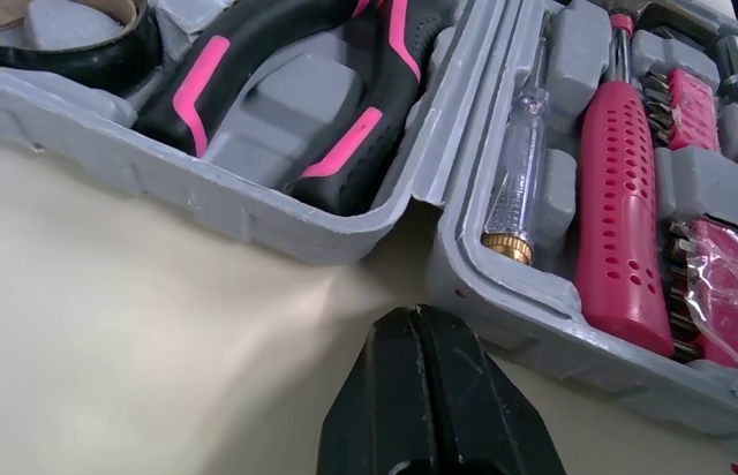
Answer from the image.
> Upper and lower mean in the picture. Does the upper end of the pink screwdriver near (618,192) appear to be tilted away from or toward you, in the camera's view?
away from me
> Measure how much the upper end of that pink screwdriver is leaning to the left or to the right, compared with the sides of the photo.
to the left by 1°
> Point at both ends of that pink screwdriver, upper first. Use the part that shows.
(615,15) and (620,354)
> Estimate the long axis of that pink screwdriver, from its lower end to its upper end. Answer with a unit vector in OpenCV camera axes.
(0.30, -0.72, 0.62)
